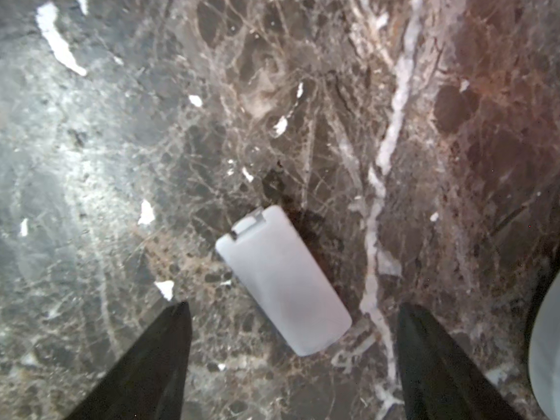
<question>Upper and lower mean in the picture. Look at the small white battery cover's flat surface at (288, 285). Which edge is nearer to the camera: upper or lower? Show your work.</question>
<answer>Normal (right, down, forward): [0.12, 0.49, -0.86]
Result: The upper edge.</answer>
